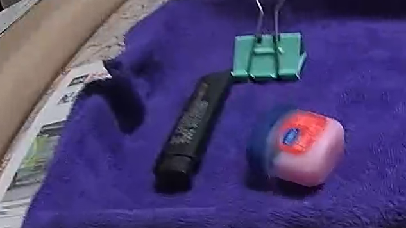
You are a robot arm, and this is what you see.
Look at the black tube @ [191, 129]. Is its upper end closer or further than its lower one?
further
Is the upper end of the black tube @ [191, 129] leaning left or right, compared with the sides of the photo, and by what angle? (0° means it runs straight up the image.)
right by 25°
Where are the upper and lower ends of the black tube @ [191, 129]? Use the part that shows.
[222, 67] and [165, 193]
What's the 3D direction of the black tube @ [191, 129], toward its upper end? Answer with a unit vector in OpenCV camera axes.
(0.30, -0.64, 0.71)
